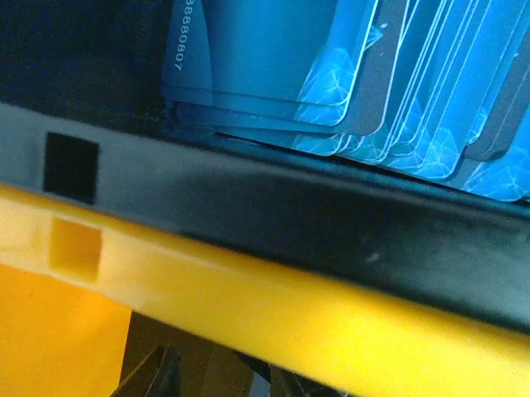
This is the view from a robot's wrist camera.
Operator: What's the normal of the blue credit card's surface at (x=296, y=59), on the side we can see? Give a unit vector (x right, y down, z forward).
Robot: [-0.21, 0.14, -0.97]
